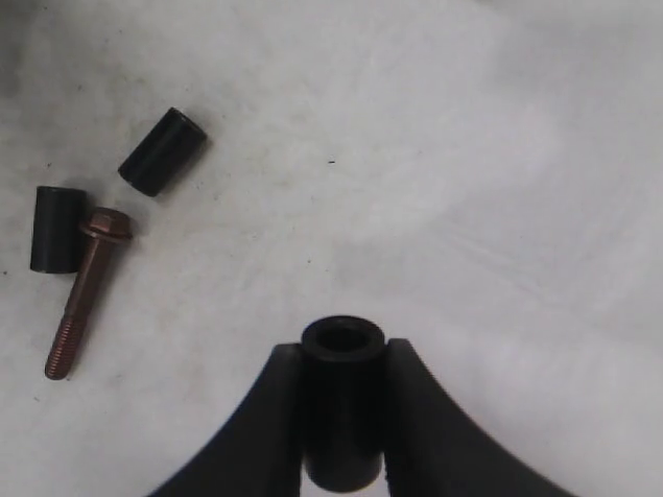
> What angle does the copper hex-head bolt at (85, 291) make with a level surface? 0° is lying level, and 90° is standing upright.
6 degrees
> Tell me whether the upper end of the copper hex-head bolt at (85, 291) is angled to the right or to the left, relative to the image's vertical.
To the right
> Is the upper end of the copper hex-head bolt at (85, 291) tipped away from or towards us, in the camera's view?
Towards us
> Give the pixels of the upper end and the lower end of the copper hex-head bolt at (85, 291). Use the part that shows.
(113, 210) and (54, 379)
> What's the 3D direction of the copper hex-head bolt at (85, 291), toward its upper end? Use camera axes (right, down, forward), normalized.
[0.39, -0.89, -0.22]
